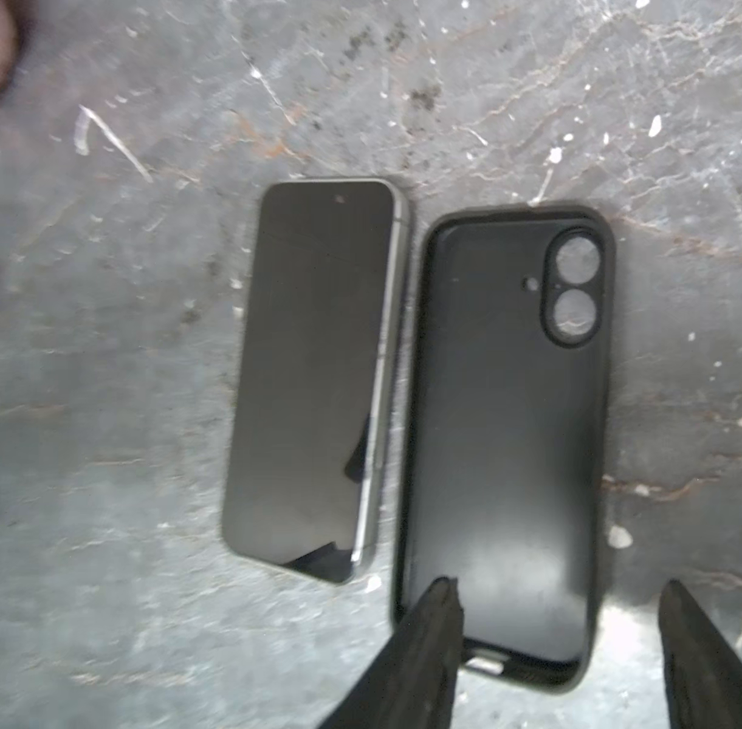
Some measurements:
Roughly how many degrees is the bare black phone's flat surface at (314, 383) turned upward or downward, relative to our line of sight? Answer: Up by 3 deg
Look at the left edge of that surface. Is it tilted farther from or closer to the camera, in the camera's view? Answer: Farther
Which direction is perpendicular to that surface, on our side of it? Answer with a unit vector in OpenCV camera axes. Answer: x=-0.61, y=-0.07, z=-0.79
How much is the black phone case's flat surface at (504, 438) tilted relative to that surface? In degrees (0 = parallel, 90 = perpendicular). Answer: 1 deg
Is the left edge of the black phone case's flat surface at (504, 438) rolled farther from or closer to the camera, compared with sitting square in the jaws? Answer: Farther
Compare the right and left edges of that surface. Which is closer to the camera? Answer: Right
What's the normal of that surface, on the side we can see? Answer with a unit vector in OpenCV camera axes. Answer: x=-0.62, y=-0.07, z=-0.78
